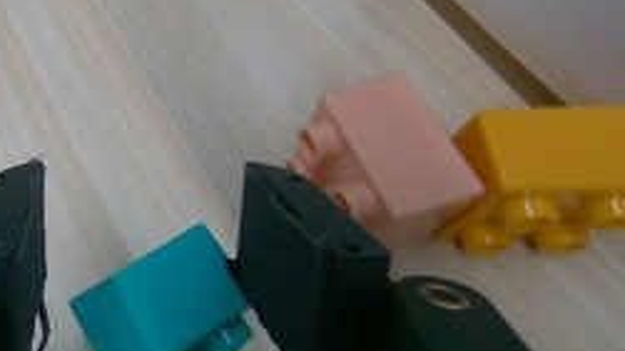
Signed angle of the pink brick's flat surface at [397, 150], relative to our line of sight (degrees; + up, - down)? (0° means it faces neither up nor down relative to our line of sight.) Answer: 28
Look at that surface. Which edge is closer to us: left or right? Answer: the left edge
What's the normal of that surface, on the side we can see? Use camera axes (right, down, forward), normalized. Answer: x=0.20, y=-0.41, z=-0.89
